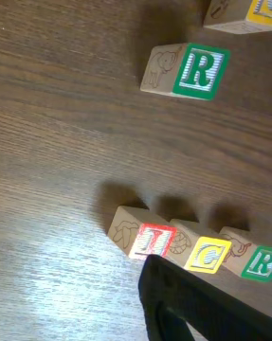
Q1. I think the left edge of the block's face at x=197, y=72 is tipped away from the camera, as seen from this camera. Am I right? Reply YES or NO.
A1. NO

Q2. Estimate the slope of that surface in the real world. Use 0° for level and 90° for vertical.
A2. 0 deg.

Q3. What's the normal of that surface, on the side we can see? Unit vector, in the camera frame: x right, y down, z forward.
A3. x=0.54, y=0.31, z=-0.78

